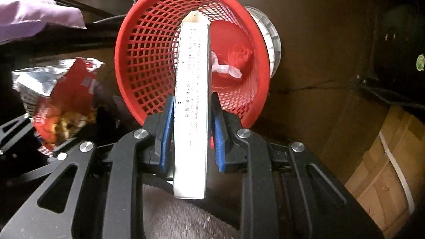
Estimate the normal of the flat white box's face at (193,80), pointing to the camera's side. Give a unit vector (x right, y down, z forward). x=0.17, y=-0.09, z=-0.98
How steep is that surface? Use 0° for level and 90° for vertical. 42 deg
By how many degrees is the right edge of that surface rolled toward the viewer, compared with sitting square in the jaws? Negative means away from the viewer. -3
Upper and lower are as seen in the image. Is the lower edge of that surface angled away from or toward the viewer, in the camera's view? Toward
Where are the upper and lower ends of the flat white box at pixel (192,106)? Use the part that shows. (196,11) and (188,199)
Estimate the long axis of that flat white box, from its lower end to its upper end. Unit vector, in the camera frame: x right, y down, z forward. x=0.01, y=-1.00, z=0.06
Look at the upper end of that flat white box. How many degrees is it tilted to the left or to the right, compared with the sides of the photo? 2 deg right
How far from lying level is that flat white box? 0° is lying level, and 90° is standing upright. 28 deg
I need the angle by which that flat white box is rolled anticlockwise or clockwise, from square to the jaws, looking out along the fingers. 3 deg clockwise
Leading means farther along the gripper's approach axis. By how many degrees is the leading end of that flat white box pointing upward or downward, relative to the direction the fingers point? 51 deg up
